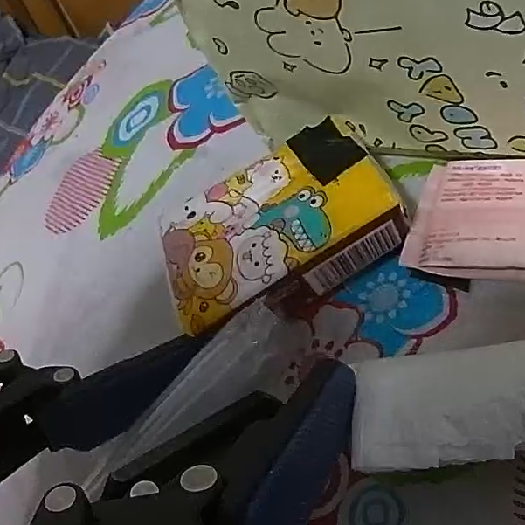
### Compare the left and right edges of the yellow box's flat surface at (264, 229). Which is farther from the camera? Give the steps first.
Normal (right, down, forward): (-0.47, -0.52, -0.72)
Result: left

